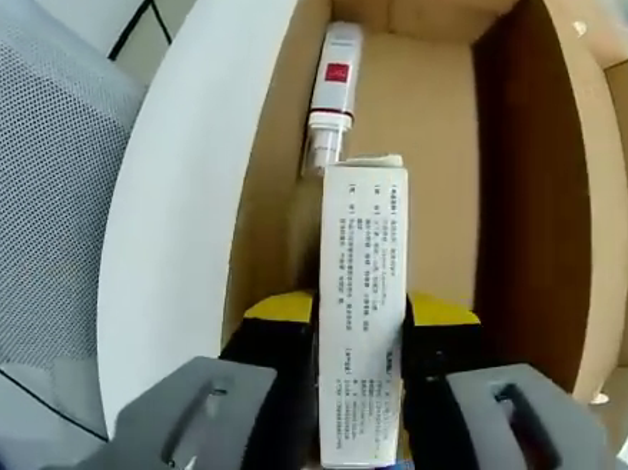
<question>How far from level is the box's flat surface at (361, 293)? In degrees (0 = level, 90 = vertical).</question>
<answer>3°</answer>
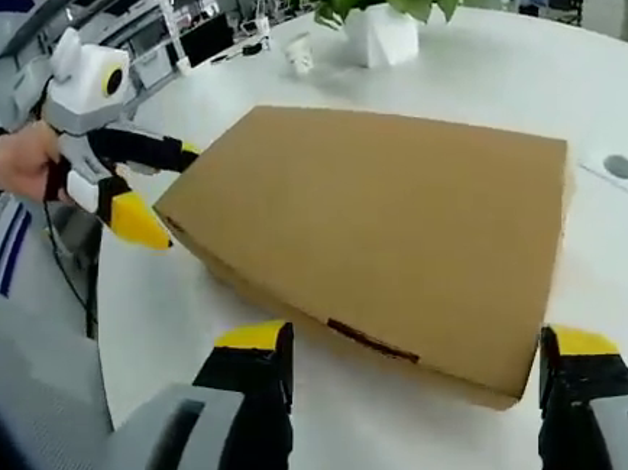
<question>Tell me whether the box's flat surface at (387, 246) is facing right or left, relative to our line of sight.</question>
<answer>left</answer>
